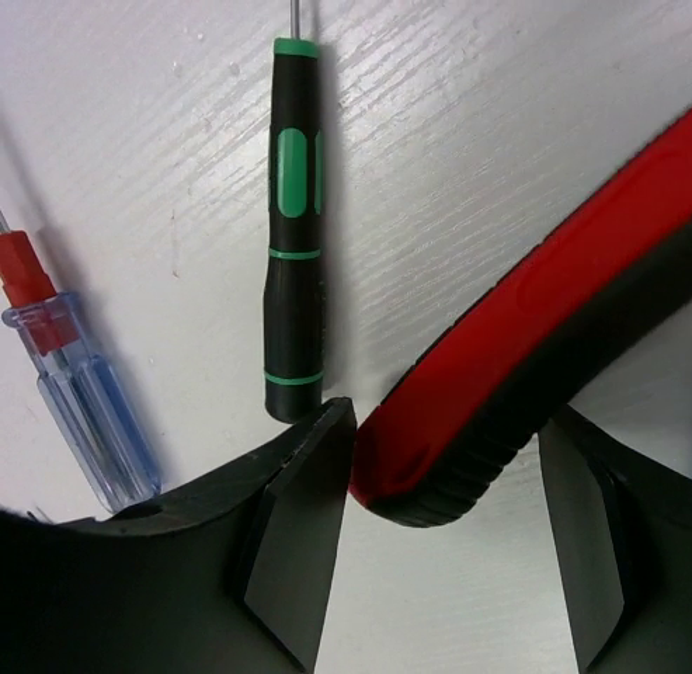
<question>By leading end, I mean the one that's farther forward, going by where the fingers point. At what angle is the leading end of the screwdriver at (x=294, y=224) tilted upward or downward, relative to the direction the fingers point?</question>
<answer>60 deg upward</answer>
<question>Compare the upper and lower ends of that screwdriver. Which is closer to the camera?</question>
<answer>the upper end</answer>
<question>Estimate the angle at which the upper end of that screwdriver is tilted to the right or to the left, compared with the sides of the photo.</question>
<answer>0 deg</answer>
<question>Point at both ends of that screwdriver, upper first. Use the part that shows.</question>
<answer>(x=296, y=0) and (x=293, y=423)</answer>
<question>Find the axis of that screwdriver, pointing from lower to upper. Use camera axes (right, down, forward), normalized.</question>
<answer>x=0.03, y=-0.94, z=-0.34</answer>
